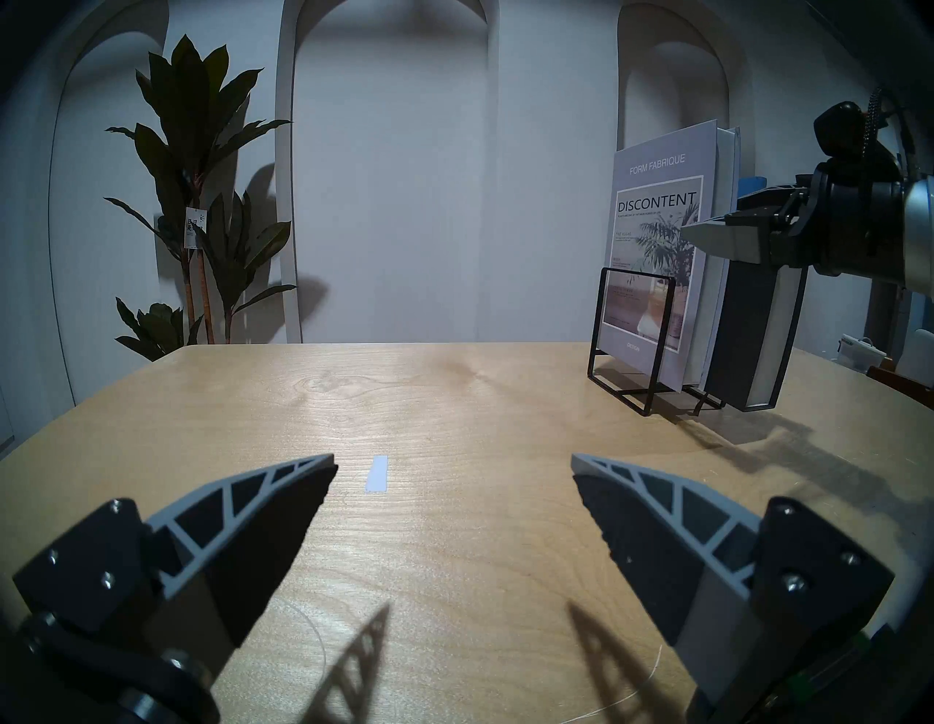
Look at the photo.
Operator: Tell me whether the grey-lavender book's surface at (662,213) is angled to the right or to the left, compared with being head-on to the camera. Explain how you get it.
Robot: Normal (right, down, forward): [-0.98, 0.03, -0.20]
Result: Left
